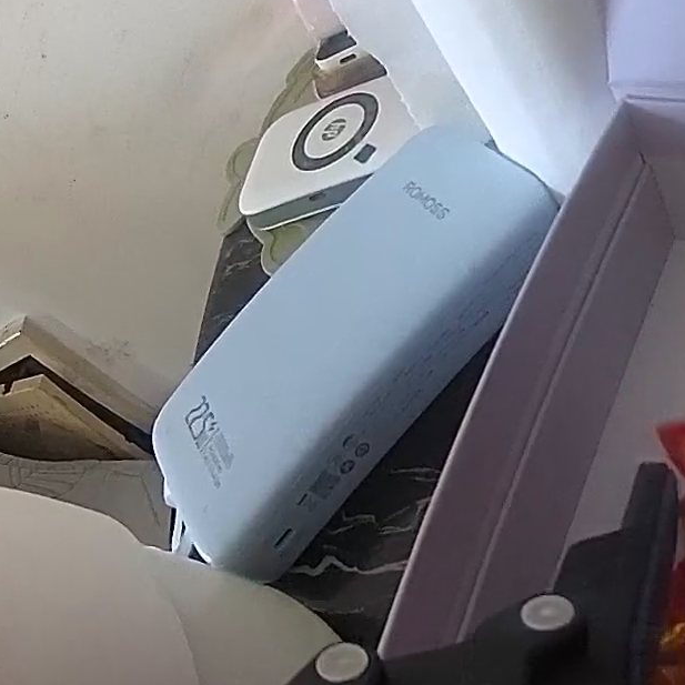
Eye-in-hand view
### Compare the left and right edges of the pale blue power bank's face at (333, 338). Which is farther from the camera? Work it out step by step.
Normal (right, down, forward): [-0.56, -0.46, -0.69]
Result: left

